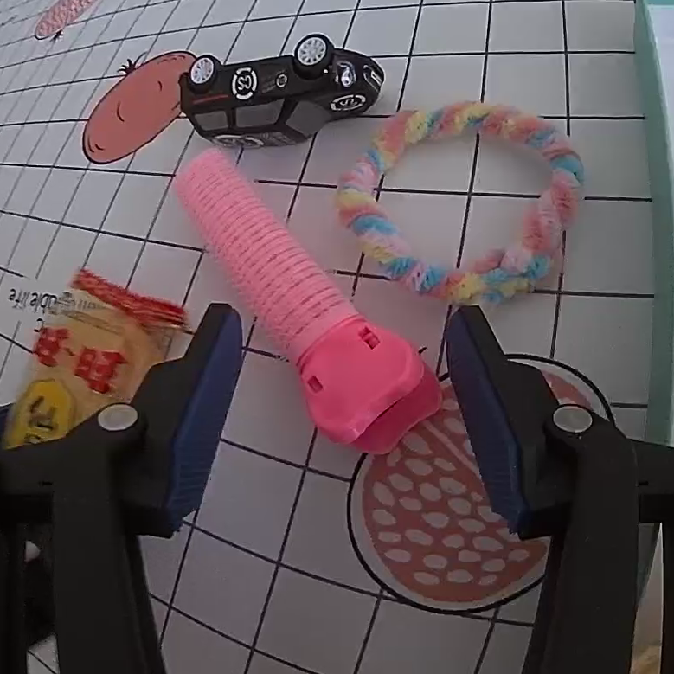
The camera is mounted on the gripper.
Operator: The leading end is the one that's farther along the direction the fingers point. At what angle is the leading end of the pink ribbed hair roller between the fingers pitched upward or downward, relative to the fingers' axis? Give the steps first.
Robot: Ends: upper [193, 159]; lower [403, 440]
Axis, lower to upper (right, down, forward): x=-0.54, y=-0.69, z=0.49
Fingers: x=0.00, y=-0.53, z=0.85
Result: up by 23°
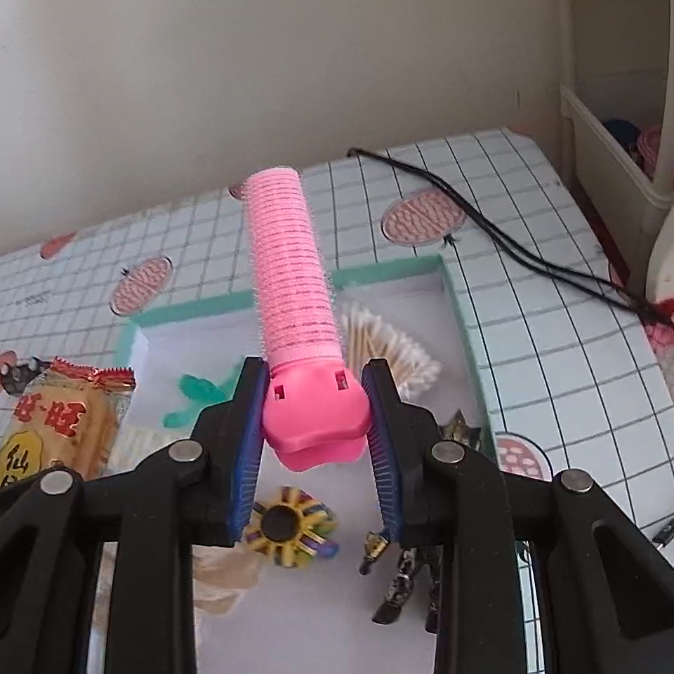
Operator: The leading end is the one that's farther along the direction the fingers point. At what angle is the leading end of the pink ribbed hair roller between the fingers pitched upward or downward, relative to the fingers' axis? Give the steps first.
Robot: Ends: upper [269, 169]; lower [326, 466]
Axis, lower to upper (right, down, forward): x=-0.21, y=-0.84, z=0.50
Fingers: x=-0.06, y=-0.43, z=0.90
Result: up by 33°
